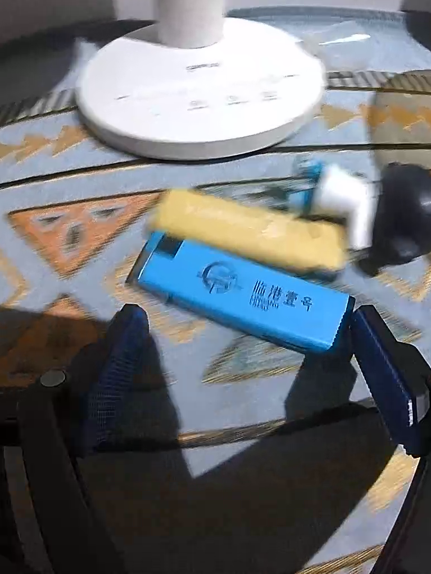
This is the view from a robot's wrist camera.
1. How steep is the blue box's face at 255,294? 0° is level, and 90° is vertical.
6 deg
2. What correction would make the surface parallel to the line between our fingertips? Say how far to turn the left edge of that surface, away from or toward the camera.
turn it 1 deg toward the camera
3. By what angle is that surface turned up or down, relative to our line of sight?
18 deg up
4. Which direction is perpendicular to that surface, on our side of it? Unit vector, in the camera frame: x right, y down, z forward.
[-0.08, -0.33, -0.94]
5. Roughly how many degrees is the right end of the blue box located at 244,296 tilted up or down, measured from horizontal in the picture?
19 deg down
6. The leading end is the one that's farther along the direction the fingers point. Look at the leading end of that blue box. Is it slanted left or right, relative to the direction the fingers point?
left
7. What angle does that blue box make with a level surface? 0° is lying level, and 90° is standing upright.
2 deg
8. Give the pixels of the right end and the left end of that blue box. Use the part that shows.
353,330 and 137,256
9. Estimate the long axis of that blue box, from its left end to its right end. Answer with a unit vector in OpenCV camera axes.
[0.92, 0.33, -0.20]
